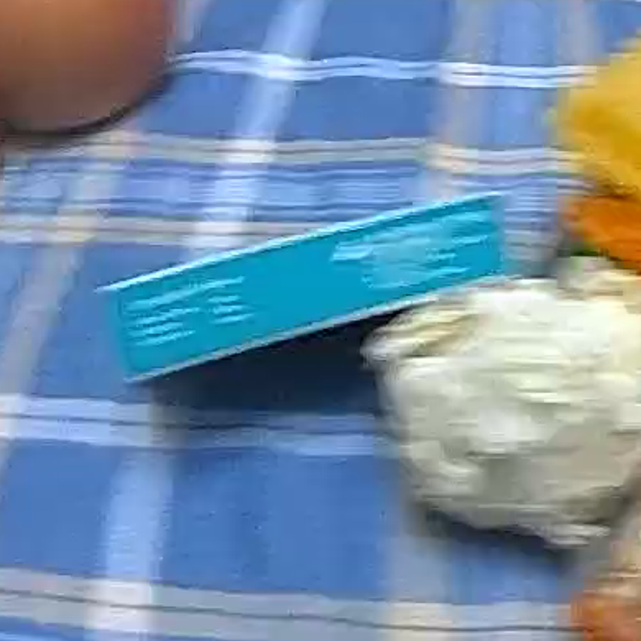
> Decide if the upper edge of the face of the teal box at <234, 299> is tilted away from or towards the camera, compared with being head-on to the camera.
Away
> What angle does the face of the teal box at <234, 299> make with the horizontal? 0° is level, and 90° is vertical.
38 degrees
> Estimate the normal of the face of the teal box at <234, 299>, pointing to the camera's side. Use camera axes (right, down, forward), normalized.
x=0.00, y=-0.12, z=-0.99
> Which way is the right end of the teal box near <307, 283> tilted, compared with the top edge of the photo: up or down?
Up
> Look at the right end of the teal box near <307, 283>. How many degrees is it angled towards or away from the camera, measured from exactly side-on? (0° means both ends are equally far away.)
3 degrees away
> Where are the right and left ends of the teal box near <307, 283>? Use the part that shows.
<503, 233> and <116, 339>
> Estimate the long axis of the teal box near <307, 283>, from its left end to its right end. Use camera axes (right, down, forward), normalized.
x=0.97, y=-0.25, z=0.06
